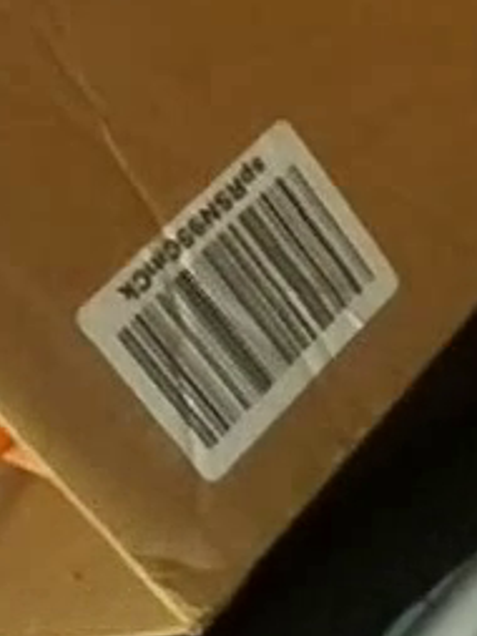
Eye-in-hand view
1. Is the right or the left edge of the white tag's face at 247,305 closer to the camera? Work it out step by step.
Normal (right, down, forward): (0.51, -0.11, -0.85)
Result: The left edge.
